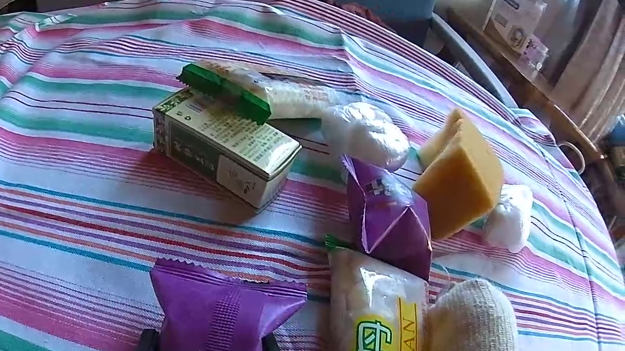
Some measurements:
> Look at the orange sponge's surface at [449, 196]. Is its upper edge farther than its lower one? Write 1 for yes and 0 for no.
0
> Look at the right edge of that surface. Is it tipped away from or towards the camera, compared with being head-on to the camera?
Towards.
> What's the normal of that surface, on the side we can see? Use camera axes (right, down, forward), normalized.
x=-0.60, y=0.37, z=-0.71
